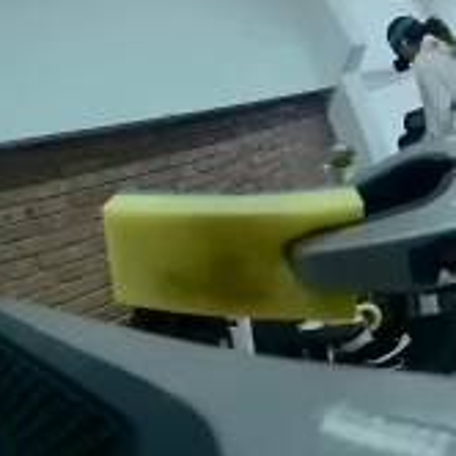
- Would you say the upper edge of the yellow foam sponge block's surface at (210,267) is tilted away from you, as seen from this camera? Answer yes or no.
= no
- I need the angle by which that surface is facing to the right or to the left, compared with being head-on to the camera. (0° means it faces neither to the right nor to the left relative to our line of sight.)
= 11° left
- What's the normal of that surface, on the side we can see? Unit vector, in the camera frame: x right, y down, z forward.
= (-0.12, 0.38, -0.92)
